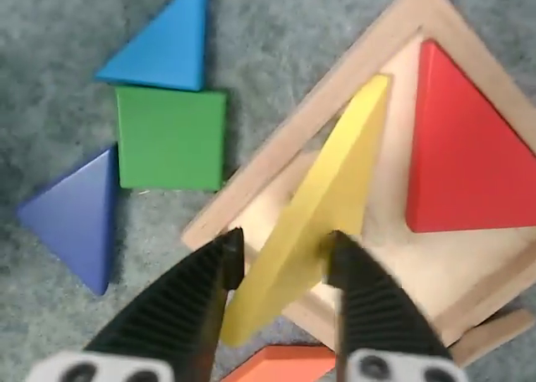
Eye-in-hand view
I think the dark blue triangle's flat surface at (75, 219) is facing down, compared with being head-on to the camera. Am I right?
yes
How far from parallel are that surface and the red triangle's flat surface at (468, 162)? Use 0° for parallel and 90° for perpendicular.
4 deg
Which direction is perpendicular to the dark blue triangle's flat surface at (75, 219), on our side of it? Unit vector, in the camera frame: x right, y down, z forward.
[-0.04, 0.34, -0.94]
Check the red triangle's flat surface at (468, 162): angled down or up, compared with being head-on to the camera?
down
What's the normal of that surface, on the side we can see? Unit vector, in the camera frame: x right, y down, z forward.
[0.00, 0.38, -0.92]
